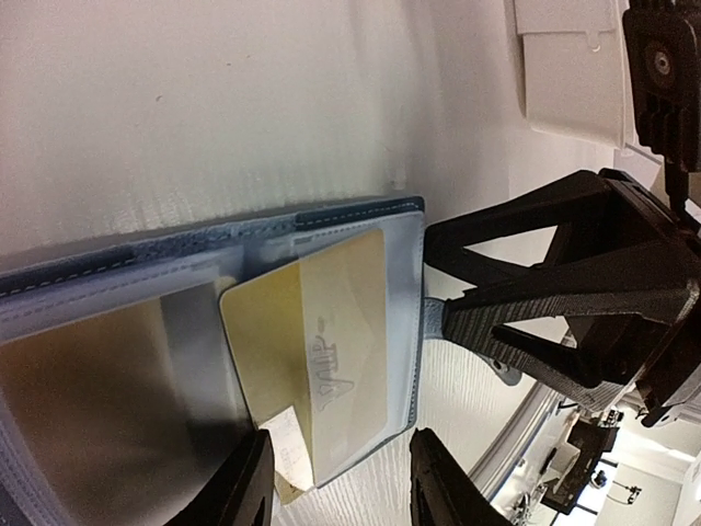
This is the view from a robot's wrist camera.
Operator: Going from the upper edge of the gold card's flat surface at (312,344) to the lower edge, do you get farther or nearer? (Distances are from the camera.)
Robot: Farther.
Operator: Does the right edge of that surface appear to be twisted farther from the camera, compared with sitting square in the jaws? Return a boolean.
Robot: True
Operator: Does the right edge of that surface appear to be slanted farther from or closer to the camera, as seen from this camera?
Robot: Farther.
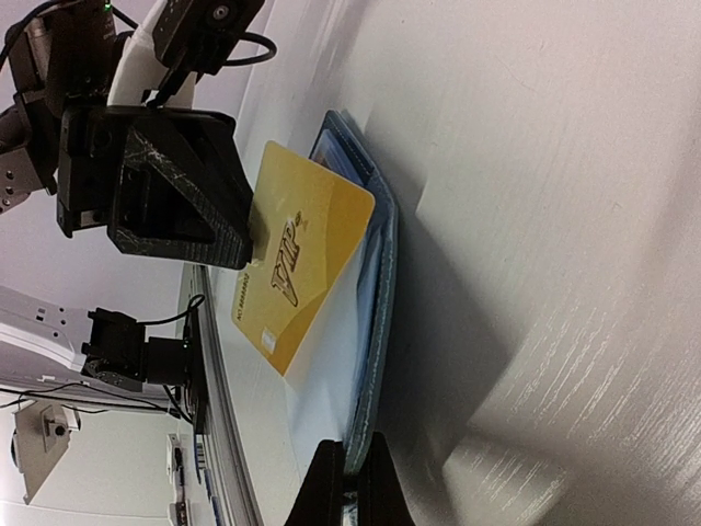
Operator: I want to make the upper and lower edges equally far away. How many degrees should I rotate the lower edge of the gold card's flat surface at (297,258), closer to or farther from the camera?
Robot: Turn it 8 deg closer to the camera.
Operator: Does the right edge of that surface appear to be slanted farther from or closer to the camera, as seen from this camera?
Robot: Closer.
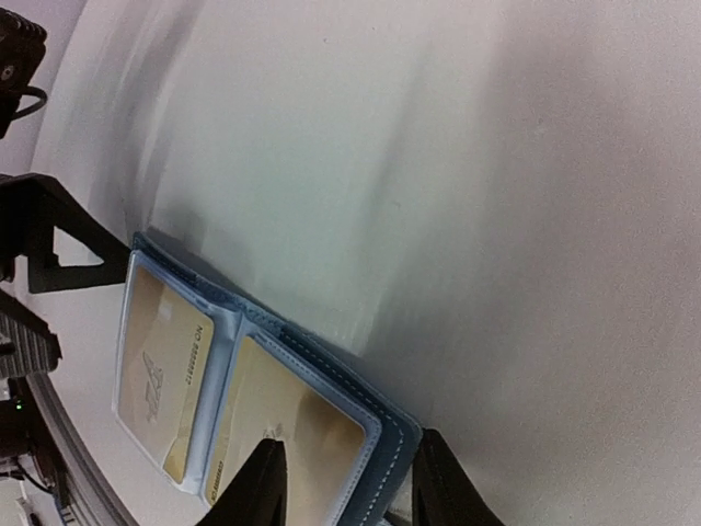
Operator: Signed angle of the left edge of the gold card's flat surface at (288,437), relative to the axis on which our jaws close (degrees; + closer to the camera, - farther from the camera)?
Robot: -33
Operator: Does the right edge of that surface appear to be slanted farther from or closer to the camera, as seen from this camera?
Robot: Closer.
